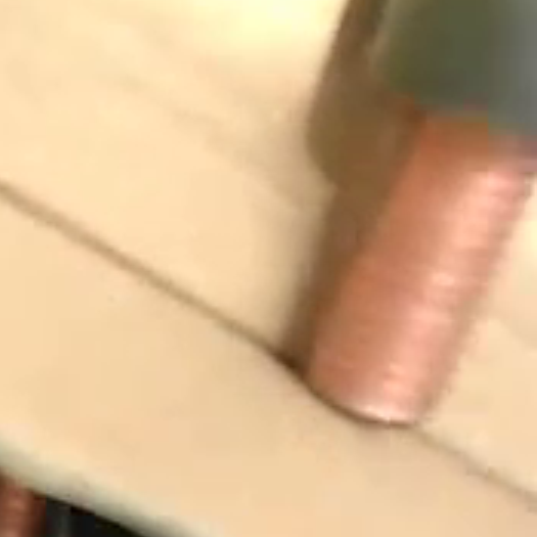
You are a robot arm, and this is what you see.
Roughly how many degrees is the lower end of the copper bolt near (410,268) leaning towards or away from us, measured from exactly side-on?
11 degrees away
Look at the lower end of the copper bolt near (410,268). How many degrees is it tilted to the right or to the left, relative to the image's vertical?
19 degrees left
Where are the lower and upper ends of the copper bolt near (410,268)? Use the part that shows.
(360,417) and (461,115)
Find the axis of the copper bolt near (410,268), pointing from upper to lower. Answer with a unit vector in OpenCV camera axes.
x=-0.27, y=0.94, z=0.21
